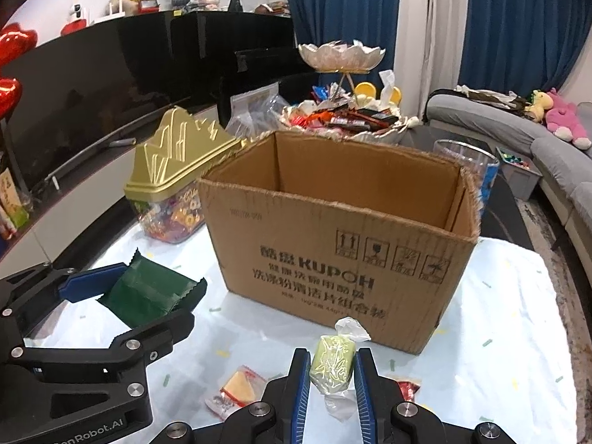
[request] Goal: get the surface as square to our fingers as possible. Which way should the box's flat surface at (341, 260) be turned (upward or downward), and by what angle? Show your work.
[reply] Normal (right, down, forward): [-0.46, 0.54, -0.71]
Fingers: [0.13, -0.04, 0.99]
Result: Turn it upward by 33 deg
